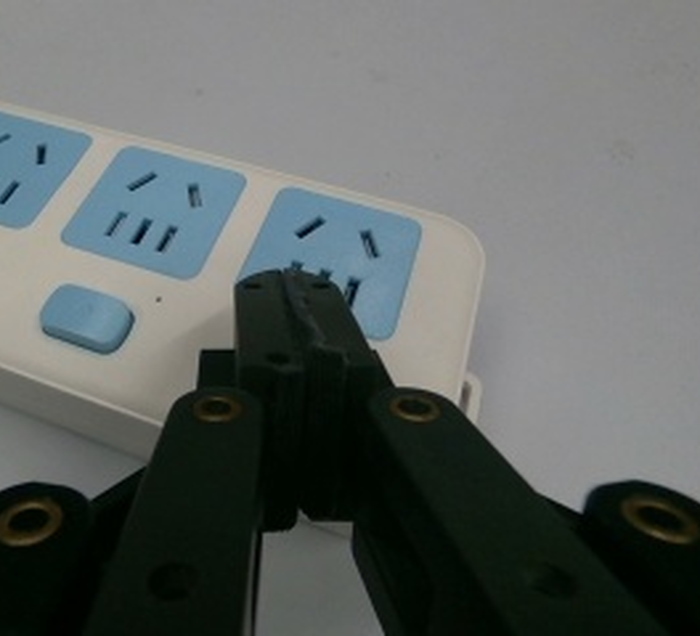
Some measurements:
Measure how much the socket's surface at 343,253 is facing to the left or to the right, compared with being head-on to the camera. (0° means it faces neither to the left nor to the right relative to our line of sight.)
8° right
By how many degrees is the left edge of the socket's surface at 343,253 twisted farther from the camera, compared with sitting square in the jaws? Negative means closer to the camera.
1
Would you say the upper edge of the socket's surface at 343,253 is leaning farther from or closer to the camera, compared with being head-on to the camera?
farther
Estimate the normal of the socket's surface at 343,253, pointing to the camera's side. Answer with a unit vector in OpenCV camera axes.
x=0.13, y=-0.53, z=-0.84
